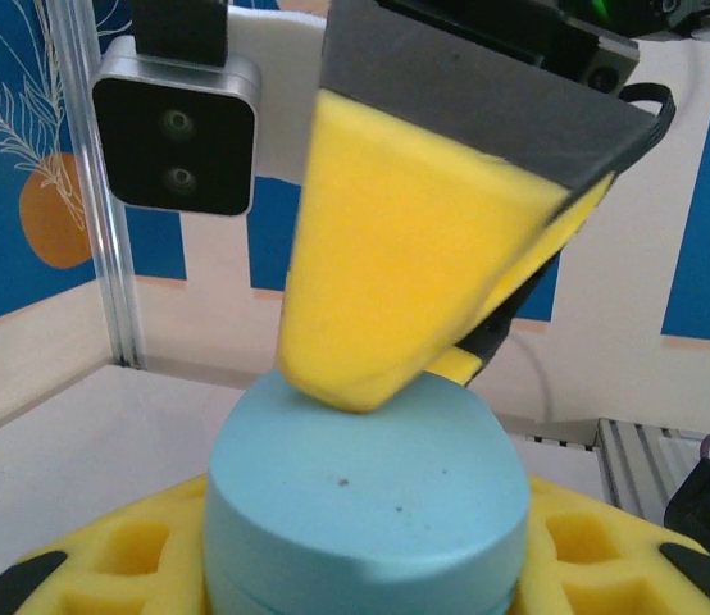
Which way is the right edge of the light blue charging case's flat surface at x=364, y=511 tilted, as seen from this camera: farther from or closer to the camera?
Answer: Farther.
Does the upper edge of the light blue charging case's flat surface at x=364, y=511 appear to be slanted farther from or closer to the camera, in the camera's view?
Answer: Farther.
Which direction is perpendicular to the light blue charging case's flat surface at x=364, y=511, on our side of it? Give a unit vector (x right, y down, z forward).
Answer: [0.10, -0.95, -0.29]
